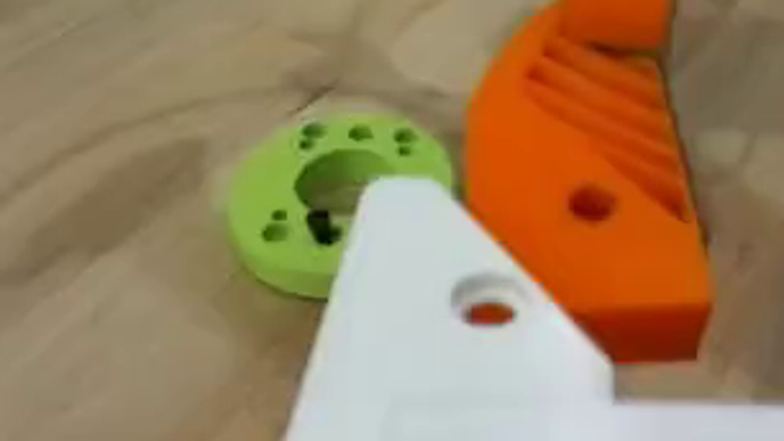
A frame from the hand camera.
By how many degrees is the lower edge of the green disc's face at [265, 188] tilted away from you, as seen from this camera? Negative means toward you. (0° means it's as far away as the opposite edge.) -47
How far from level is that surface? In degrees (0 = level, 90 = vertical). 0°
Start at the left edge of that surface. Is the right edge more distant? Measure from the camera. nope
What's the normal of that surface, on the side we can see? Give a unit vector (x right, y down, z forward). [-0.09, -0.69, -0.72]
